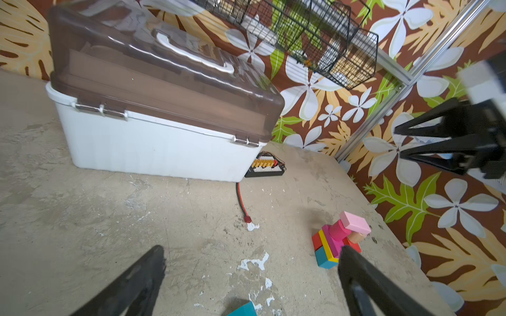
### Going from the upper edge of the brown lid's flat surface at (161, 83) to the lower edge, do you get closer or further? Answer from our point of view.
further

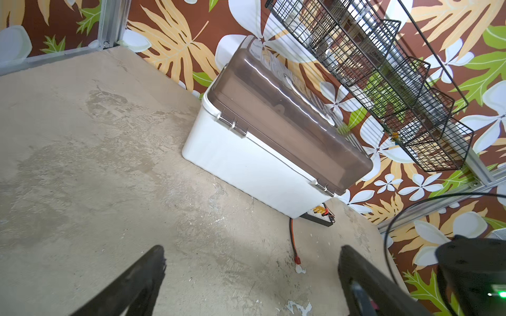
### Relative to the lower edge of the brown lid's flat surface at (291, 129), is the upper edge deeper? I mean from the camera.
no

